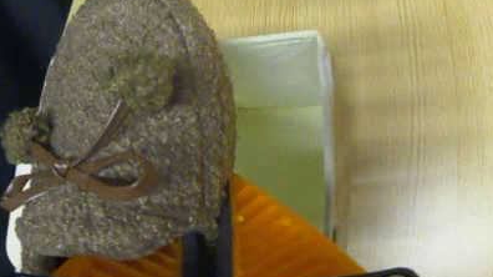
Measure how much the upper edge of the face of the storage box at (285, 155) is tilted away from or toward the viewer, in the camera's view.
4 degrees away from the viewer
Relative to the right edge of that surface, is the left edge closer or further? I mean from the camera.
Further
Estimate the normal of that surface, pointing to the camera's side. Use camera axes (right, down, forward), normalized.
(-0.30, -0.12, -0.95)
